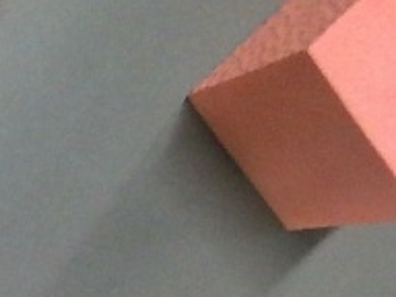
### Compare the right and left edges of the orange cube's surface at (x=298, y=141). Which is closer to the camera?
Right

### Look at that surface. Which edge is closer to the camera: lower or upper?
Upper

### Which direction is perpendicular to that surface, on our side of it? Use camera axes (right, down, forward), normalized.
x=-0.65, y=0.63, z=-0.42

